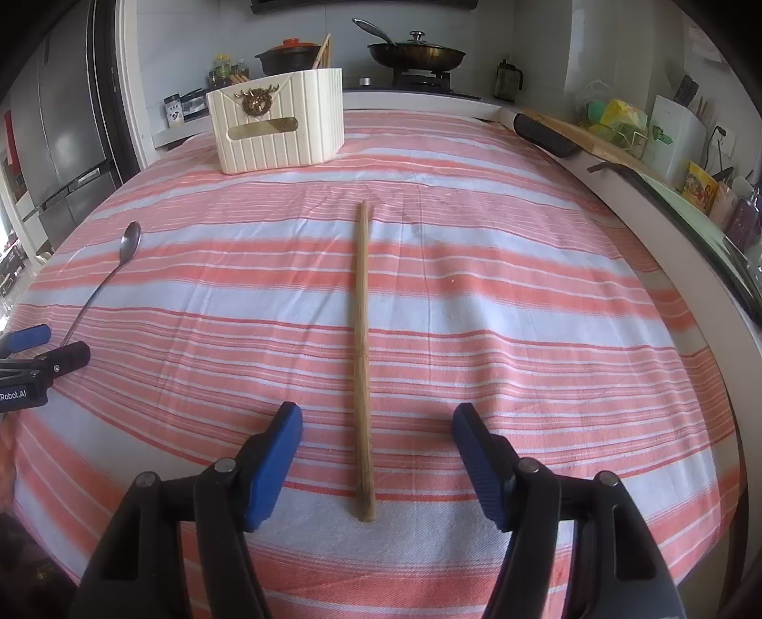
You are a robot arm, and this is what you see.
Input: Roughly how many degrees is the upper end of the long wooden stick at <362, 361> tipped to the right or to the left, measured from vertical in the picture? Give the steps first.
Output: Ends: upper <362, 201>; lower <365, 521>
Result: 1 deg to the left.
